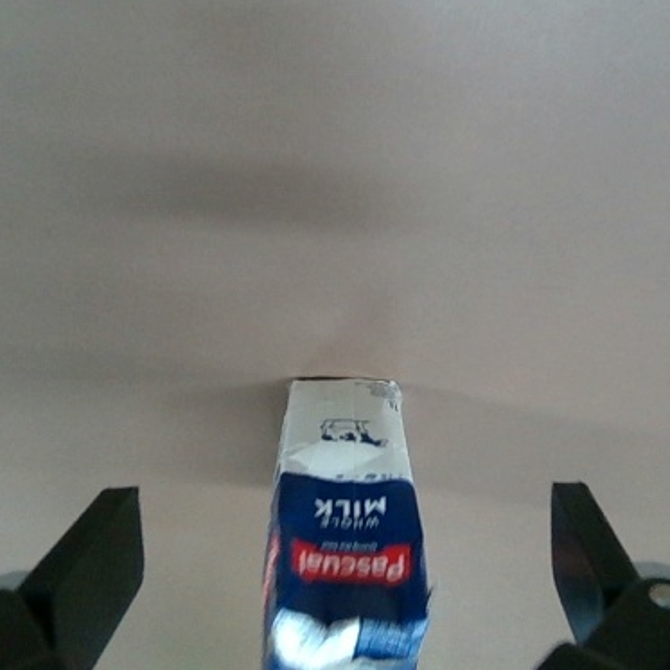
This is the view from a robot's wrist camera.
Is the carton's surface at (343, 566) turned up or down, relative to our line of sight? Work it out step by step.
Normal (right, down, forward): (0.01, -0.86, -0.51)
Result: up

